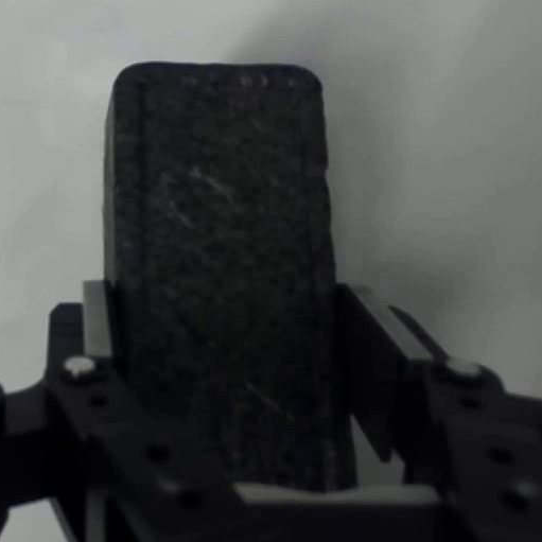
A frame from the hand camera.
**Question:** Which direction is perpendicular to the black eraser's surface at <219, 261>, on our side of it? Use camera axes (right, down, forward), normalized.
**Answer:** (0.29, -0.23, -0.93)

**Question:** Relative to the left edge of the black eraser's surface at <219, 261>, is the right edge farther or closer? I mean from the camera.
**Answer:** Farther

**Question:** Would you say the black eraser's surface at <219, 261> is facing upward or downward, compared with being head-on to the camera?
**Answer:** Up

